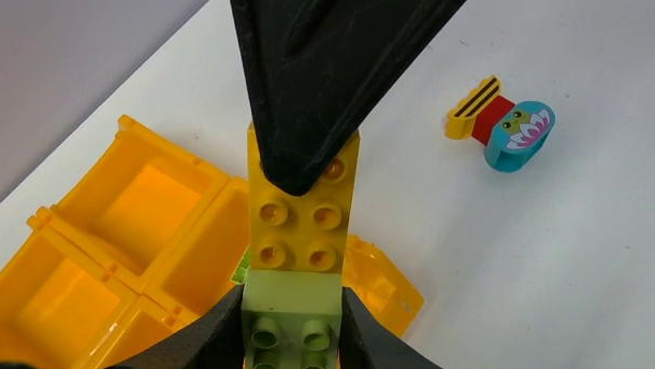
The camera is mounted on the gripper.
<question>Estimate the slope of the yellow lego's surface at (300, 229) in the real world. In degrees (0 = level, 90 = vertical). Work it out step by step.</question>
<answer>Normal (right, down, forward): x=0.02, y=0.41, z=-0.91
Up: x=-0.13, y=-0.50, z=-0.85
Result: 55°.</answer>
